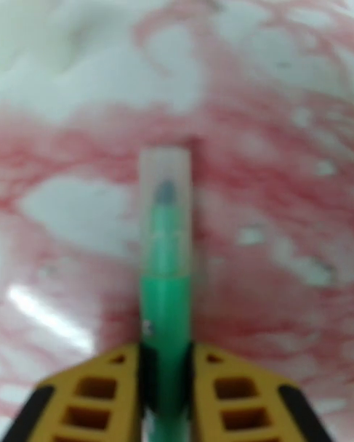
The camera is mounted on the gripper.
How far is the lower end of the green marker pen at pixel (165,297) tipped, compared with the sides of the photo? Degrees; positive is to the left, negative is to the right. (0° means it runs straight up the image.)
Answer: 1
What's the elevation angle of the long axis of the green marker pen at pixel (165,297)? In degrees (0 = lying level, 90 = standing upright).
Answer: 3°
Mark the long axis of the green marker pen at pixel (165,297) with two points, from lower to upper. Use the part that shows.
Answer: (162,441) and (169,147)
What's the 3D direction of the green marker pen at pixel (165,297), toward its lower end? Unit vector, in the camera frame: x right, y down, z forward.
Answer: [-0.02, 1.00, -0.03]
